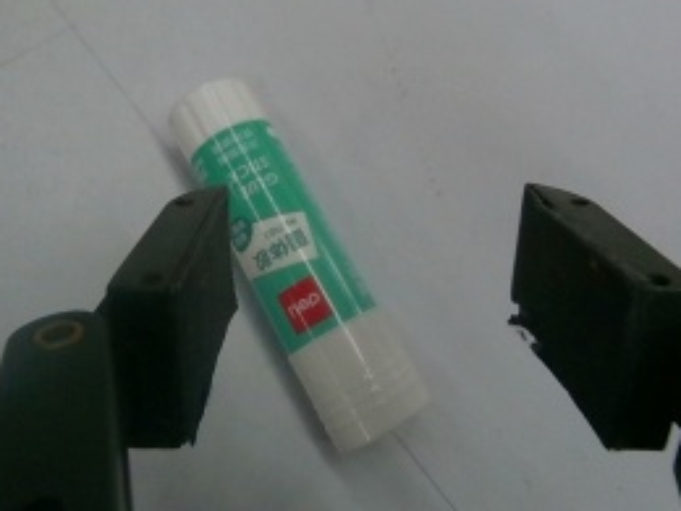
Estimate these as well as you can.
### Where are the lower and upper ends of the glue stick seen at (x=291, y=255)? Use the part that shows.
(x=385, y=432) and (x=201, y=85)

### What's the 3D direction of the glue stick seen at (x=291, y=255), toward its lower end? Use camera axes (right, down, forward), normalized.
(0.48, 0.87, -0.14)

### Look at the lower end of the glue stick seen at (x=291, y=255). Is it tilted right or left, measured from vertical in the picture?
right

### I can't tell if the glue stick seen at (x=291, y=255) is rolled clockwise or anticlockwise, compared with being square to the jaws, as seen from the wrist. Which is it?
anticlockwise

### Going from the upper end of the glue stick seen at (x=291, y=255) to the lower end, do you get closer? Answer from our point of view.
yes

